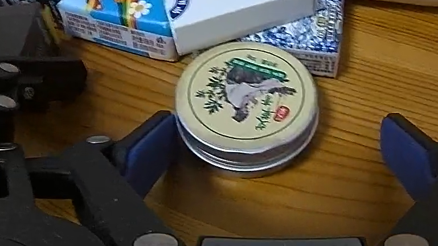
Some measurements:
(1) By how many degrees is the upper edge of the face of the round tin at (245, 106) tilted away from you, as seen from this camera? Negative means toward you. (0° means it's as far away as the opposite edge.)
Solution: 34
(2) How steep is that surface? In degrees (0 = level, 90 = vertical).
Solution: 2 deg
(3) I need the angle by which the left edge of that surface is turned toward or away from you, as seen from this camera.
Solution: away by 2 deg
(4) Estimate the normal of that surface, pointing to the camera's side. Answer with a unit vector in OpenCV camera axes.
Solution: x=-0.08, y=-0.52, z=-0.85
